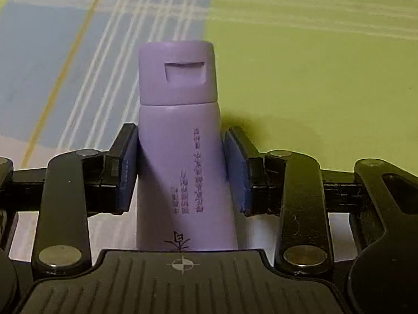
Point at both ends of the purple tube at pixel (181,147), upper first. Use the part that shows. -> (175,40) and (188,253)
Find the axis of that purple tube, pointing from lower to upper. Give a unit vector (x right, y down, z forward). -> x=-0.07, y=-1.00, z=0.03
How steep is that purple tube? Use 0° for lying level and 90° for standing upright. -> 20 deg.
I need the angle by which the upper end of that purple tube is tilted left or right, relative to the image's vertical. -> 3 deg left.
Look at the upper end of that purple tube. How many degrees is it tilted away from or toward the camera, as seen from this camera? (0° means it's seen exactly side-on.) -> 3 deg away.
